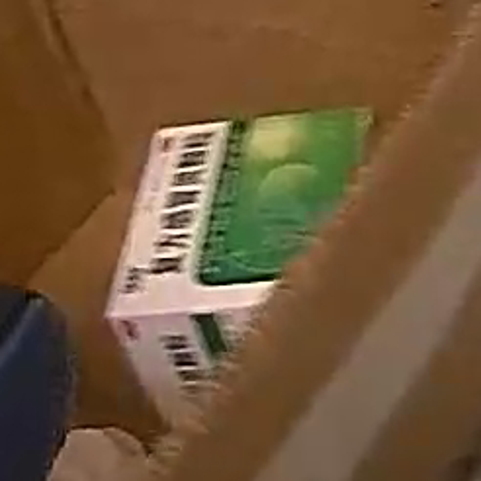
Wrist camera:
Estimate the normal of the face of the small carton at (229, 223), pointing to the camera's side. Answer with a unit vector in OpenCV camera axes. (-0.29, -0.69, -0.66)
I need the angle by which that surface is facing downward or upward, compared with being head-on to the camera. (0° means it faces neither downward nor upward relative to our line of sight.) up by 47 degrees
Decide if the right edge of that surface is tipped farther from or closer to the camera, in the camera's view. closer
